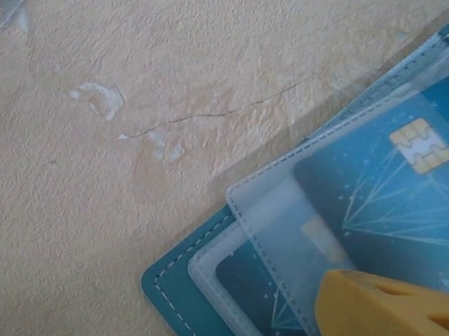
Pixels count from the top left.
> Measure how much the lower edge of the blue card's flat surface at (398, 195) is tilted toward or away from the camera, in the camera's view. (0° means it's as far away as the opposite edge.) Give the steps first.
Normal (right, down, forward): [0.07, -0.15, -0.99]
Result: Toward by 6 degrees
